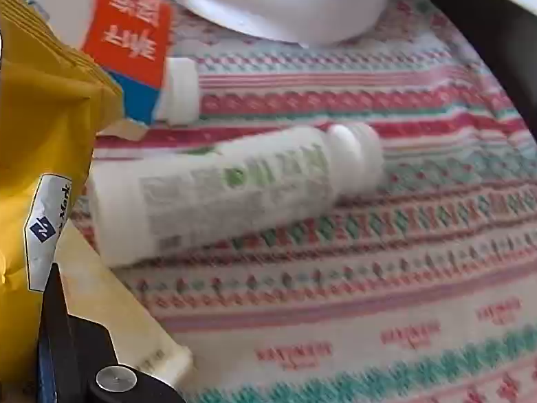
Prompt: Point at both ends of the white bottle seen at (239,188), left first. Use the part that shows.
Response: (92,220) and (382,151)

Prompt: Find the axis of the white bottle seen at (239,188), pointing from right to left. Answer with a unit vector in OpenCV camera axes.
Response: (-0.87, 0.21, -0.45)

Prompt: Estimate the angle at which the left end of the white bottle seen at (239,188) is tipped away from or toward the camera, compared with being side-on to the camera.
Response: toward the camera by 26 degrees

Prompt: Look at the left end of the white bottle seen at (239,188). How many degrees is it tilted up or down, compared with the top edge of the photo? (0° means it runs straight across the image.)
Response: down by 13 degrees

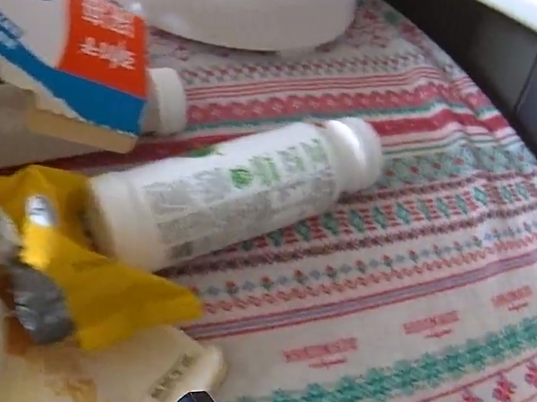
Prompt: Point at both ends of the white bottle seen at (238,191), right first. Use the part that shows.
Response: (380,143) and (93,239)

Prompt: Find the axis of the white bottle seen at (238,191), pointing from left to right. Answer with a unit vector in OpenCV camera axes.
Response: (0.82, -0.28, 0.50)

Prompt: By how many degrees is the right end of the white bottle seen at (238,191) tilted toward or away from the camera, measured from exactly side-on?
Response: away from the camera by 30 degrees

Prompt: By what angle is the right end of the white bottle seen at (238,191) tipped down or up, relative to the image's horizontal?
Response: up by 19 degrees

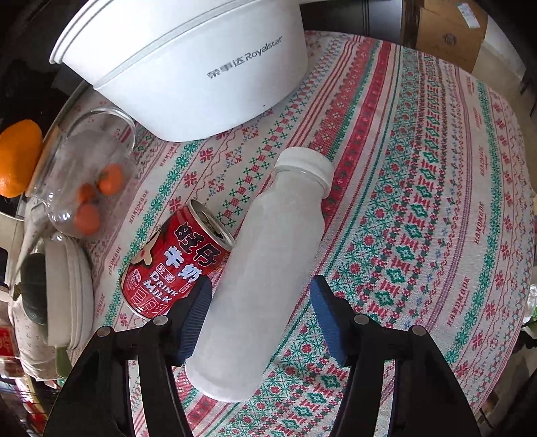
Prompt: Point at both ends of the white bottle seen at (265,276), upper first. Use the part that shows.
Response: (312,149) and (213,399)

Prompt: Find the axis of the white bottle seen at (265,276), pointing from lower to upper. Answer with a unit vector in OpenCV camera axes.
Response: (0.36, -0.91, 0.21)

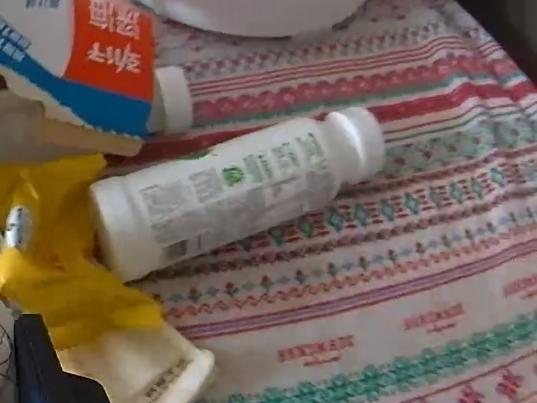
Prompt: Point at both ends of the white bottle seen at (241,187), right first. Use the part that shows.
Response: (380,129) and (97,239)

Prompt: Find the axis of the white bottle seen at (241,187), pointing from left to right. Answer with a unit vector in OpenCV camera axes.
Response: (0.85, -0.32, 0.41)

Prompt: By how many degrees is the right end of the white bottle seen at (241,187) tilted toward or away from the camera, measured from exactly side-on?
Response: away from the camera by 24 degrees

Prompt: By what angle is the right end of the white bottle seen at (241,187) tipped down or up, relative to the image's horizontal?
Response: up by 21 degrees

